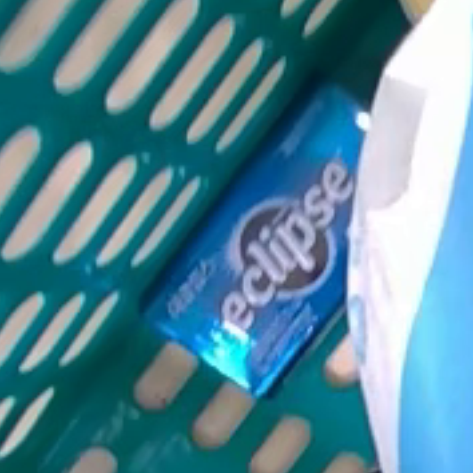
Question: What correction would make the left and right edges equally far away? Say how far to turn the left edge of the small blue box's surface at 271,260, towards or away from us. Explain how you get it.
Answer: Normal (right, down, forward): (-0.26, 0.01, -0.96)
Result: turn it towards us by 14 degrees

